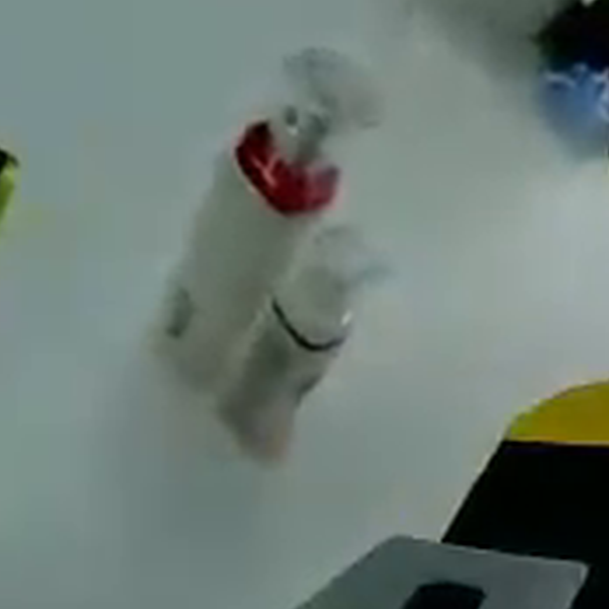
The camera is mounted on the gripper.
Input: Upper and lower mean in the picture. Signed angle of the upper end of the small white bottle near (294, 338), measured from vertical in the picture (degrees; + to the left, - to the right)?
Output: -29
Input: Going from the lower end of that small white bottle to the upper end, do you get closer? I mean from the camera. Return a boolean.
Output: true
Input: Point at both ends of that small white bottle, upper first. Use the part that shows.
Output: (355, 233) and (238, 444)
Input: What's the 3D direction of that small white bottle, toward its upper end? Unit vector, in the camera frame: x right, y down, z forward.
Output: x=0.41, y=-0.65, z=-0.63
